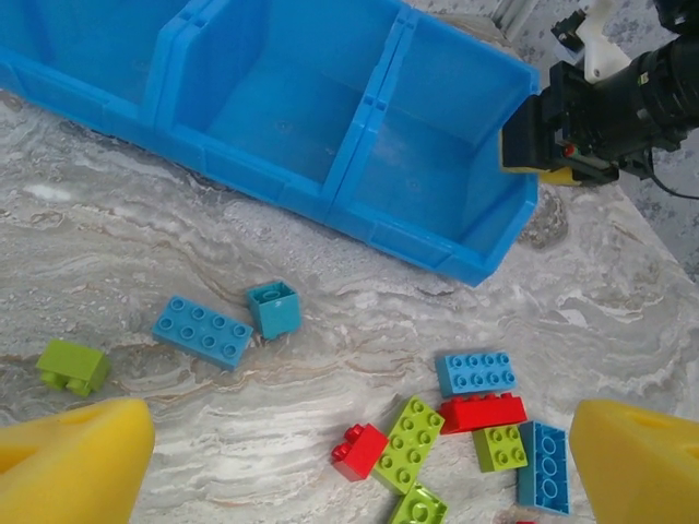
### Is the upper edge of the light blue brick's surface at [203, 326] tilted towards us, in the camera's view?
No.

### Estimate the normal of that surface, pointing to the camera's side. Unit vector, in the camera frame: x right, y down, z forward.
(0.28, -0.42, -0.86)

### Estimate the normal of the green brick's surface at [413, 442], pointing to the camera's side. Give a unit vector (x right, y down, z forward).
(0.30, -0.48, -0.82)

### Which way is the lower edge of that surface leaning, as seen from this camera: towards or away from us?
Towards.

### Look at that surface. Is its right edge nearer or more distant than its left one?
More distant.

